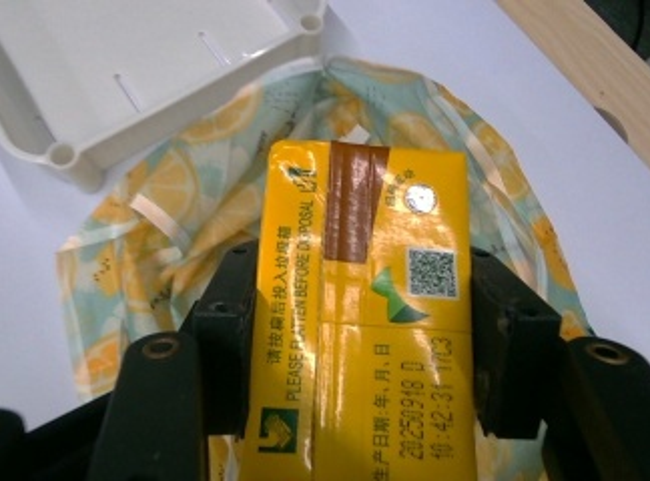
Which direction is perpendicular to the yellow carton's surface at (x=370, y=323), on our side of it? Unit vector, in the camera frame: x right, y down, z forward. [0.05, -0.30, -0.95]
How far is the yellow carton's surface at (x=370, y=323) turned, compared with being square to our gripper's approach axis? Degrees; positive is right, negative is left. 1
